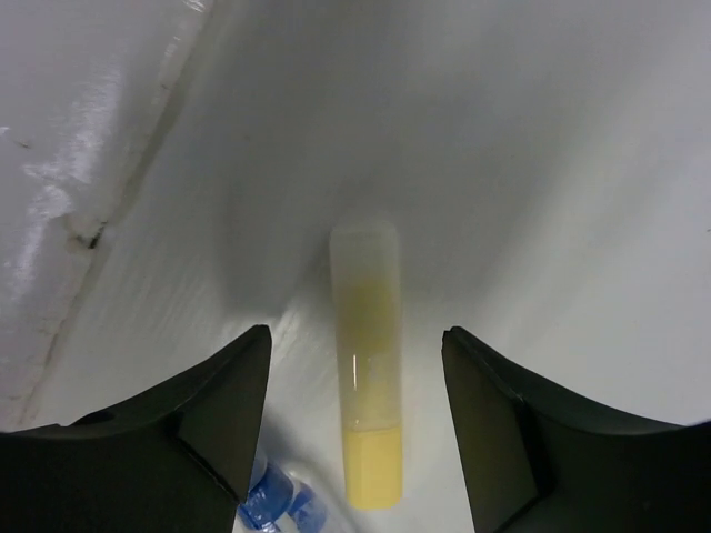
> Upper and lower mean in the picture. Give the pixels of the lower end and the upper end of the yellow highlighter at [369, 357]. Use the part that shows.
[378, 508] and [362, 222]
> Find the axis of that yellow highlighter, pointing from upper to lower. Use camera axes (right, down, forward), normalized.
x=0.06, y=0.95, z=0.30
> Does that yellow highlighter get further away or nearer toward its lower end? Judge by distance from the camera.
further away
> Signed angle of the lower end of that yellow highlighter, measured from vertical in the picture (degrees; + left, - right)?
-3
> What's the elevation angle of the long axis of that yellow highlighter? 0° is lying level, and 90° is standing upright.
3°
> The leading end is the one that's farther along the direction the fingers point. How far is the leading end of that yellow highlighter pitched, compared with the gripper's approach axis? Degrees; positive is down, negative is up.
-59
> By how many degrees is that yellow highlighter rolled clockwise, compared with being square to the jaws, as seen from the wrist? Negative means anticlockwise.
-3
